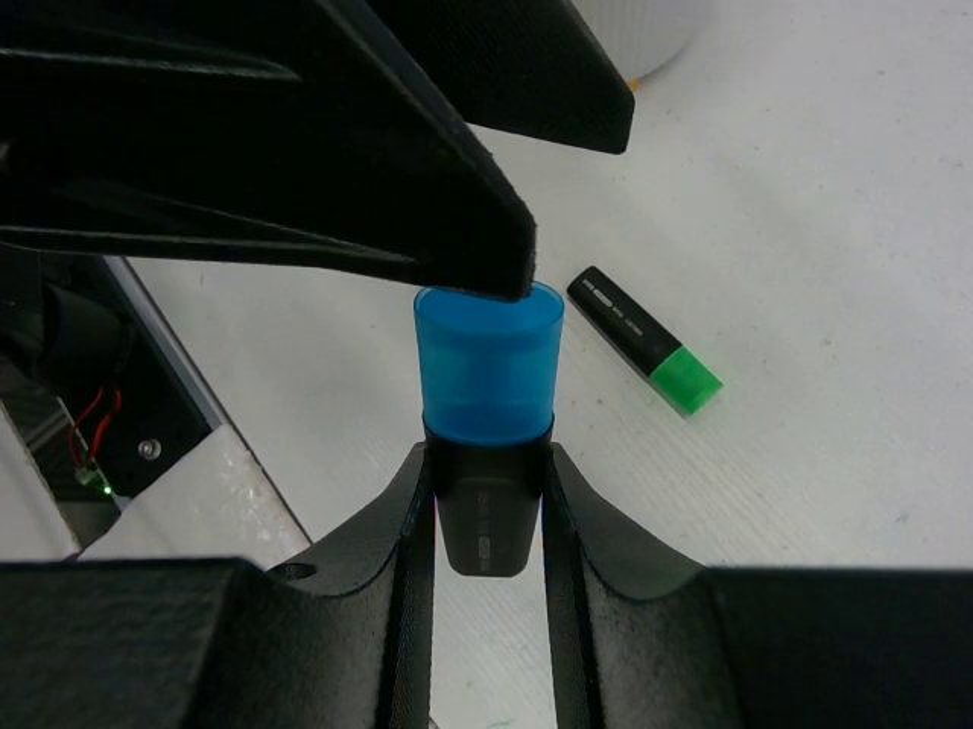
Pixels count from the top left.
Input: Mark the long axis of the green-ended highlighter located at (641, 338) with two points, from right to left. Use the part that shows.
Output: (706, 402) and (578, 277)
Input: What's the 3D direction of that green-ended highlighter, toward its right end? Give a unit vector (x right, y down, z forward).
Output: [0.63, 0.70, -0.33]
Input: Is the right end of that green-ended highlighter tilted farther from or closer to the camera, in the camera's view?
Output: Closer
